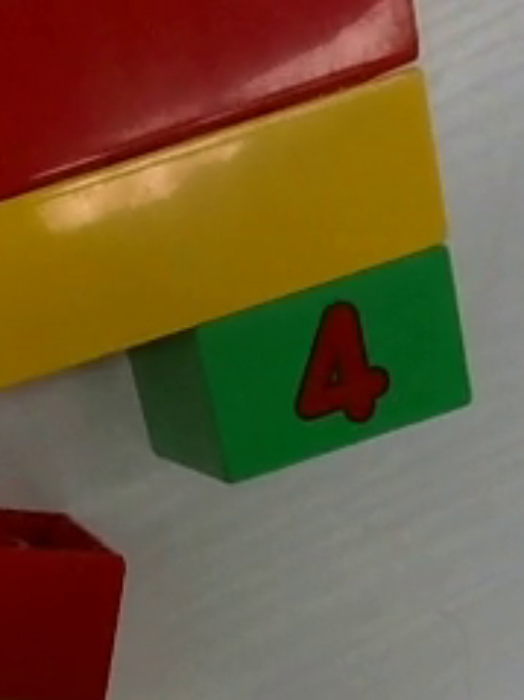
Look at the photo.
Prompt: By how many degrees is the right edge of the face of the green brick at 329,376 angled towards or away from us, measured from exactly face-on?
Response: 24° away from us.

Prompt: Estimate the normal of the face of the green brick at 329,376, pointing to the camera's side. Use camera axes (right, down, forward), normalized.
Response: [0.36, 0.04, -0.93]

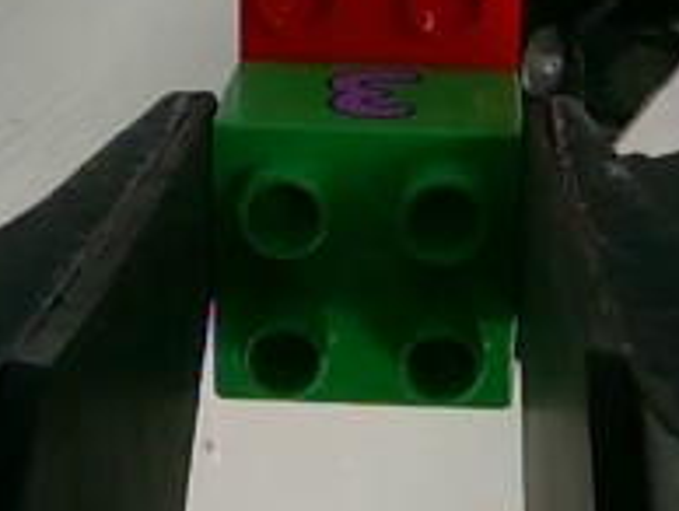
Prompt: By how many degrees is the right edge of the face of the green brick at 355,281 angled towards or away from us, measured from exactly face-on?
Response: 3° towards us.

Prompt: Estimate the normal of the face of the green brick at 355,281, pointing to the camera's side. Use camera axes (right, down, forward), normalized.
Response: [-0.05, 0.39, -0.92]

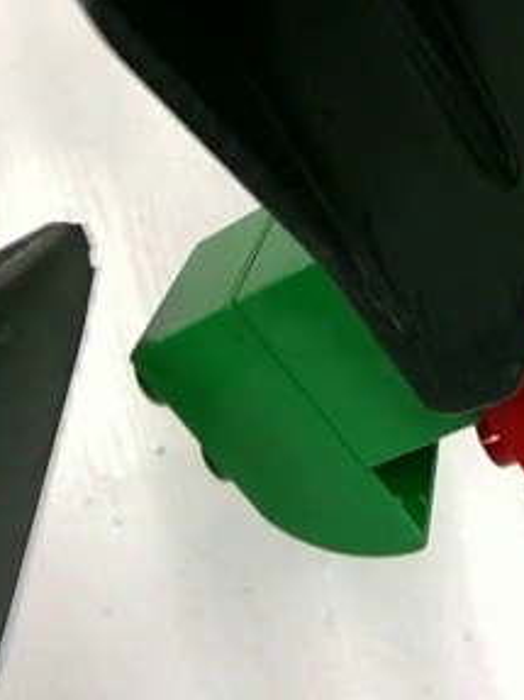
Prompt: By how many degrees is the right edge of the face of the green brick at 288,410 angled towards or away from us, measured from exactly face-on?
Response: 16° towards us.

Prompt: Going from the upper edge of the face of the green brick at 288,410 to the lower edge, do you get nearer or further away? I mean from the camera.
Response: Further away.

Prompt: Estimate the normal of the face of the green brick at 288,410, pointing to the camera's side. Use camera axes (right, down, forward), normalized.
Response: [-0.25, 0.54, -0.80]

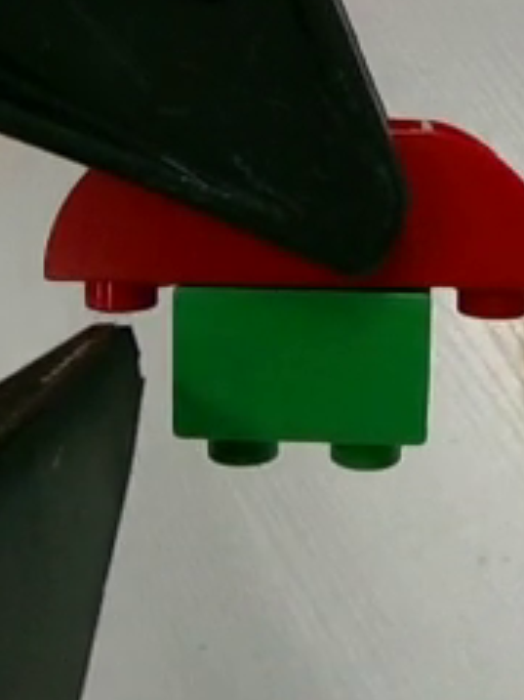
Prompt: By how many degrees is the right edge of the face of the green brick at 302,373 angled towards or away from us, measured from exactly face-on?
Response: 5° towards us.

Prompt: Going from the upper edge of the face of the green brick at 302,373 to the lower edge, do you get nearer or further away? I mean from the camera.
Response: Further away.

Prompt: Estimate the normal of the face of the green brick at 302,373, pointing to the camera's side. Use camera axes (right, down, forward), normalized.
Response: [-0.12, 0.21, -0.97]

